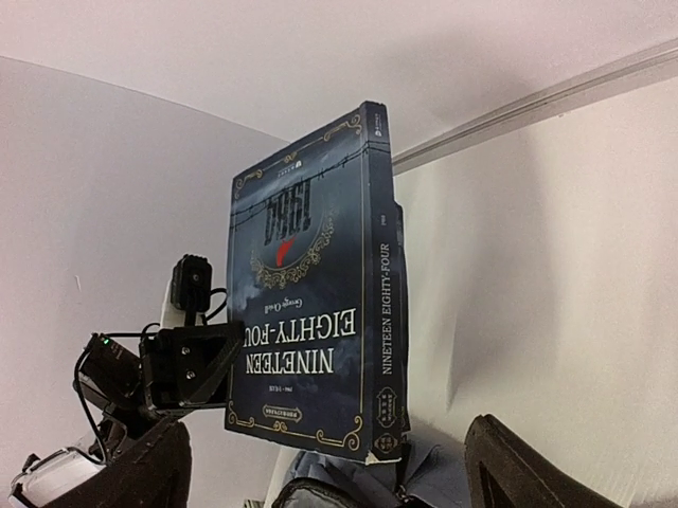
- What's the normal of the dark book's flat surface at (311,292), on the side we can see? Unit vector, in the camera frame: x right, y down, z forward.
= x=-0.67, y=-0.24, z=-0.70
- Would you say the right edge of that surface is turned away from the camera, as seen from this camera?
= No.
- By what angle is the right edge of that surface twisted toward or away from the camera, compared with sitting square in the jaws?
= 43 degrees toward the camera.
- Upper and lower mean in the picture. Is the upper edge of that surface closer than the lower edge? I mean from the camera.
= No.
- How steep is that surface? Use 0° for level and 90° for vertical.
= 25 degrees.
